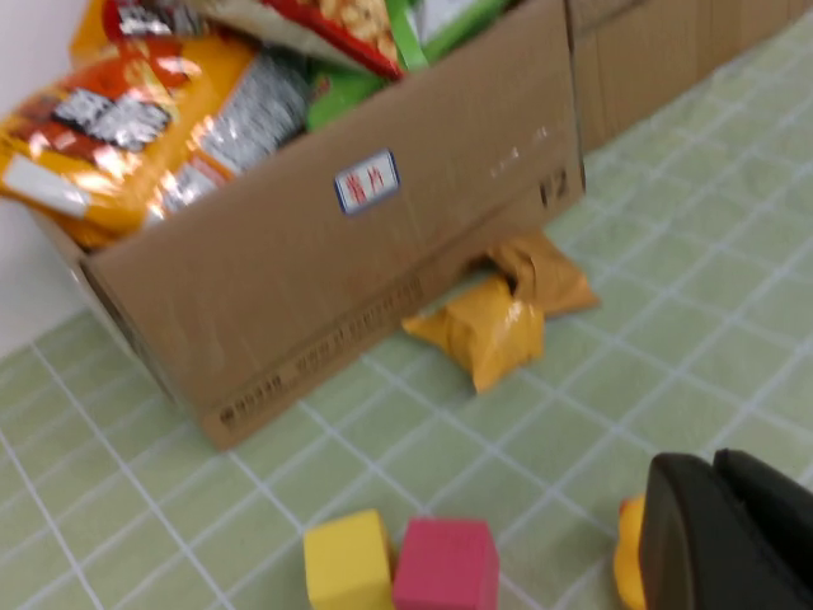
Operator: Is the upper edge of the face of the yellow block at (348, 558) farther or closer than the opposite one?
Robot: farther
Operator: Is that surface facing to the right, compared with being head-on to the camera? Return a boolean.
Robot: false
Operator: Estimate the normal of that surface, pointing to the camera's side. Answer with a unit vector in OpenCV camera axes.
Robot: (-0.24, -0.73, -0.64)
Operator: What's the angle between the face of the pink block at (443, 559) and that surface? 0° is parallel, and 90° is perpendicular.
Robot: 2°
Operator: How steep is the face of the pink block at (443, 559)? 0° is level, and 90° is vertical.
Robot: 3°
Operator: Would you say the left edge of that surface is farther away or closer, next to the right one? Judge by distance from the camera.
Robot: farther away
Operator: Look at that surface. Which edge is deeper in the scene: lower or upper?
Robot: the upper edge
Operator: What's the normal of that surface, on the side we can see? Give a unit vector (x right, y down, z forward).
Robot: (-0.22, -0.71, -0.67)
